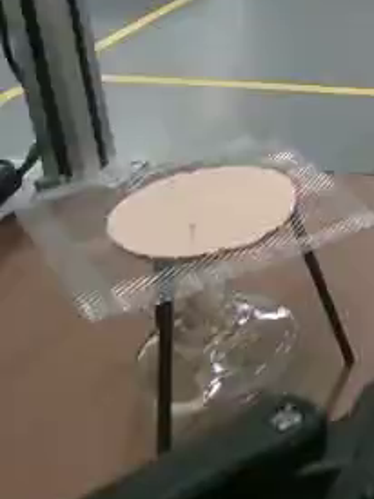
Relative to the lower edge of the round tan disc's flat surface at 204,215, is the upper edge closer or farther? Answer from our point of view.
Farther
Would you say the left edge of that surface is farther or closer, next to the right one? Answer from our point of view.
Farther
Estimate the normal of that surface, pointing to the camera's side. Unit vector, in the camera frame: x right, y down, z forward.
(-0.16, -0.83, -0.53)
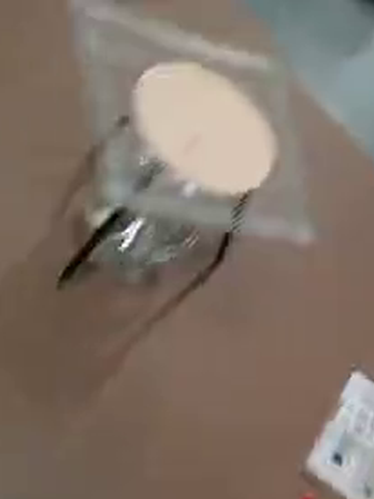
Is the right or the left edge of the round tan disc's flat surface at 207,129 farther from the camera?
Right
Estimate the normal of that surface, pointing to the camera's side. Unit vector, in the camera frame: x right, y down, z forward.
(0.40, -0.49, -0.78)
